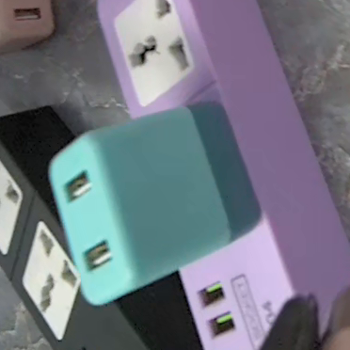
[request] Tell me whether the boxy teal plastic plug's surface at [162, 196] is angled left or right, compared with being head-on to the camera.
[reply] right
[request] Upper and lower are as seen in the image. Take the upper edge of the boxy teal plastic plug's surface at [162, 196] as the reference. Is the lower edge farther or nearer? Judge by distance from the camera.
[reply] nearer
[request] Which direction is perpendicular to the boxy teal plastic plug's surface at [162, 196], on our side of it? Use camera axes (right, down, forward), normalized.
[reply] x=0.50, y=-0.30, z=-0.81
